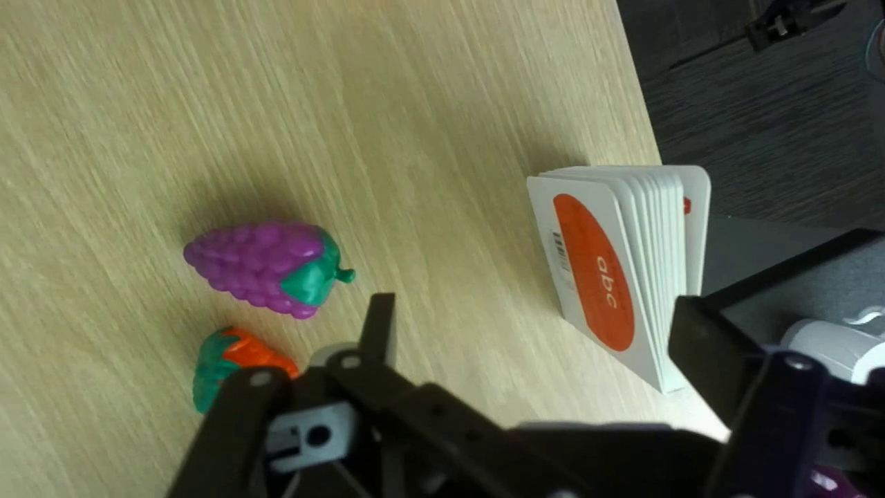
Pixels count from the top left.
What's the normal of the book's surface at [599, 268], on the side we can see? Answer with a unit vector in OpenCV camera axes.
x=-0.93, y=0.34, z=-0.12
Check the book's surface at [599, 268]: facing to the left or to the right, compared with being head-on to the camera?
to the left
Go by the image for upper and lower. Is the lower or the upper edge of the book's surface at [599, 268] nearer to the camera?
the upper edge
